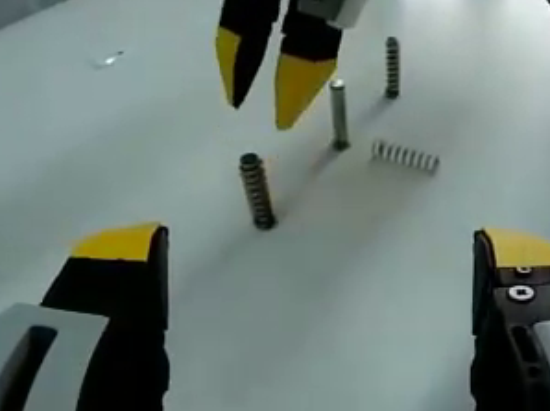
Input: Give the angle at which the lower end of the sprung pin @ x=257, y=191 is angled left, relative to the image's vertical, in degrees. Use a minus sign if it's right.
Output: -13
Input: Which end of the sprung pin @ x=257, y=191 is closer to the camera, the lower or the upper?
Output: The upper end
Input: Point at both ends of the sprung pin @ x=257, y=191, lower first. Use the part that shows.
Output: x=266, y=230 and x=248, y=153
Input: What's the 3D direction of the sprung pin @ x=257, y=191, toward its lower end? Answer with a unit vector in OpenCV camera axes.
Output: [0.13, 0.68, 0.72]
